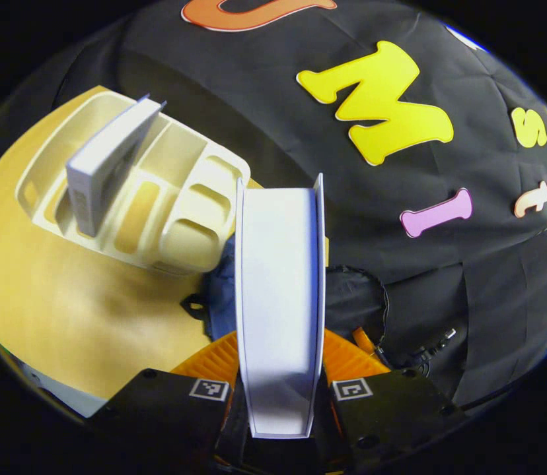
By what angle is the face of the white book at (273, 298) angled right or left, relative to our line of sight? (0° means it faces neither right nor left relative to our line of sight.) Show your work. Normal (right, down, forward): x=-0.03, y=-0.15, z=-0.99
Result: left by 2 deg
